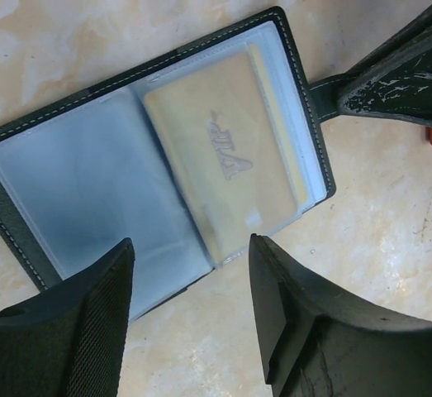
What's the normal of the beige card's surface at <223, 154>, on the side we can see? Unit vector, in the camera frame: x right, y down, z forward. (0.43, 0.17, -0.89)
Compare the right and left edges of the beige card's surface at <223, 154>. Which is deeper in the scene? Right.
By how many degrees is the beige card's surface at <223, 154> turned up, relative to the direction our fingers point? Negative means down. 39
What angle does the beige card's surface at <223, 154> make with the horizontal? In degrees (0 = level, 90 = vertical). 1°.
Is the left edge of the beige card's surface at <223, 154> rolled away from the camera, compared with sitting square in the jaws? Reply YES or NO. NO
